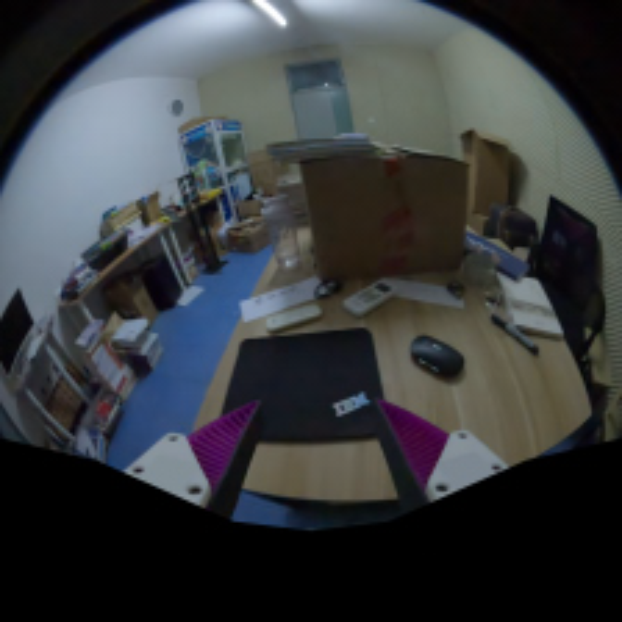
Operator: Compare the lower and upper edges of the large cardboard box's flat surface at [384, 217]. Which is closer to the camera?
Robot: upper
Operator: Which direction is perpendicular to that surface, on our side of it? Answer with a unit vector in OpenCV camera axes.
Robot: [0.02, 0.61, -0.79]
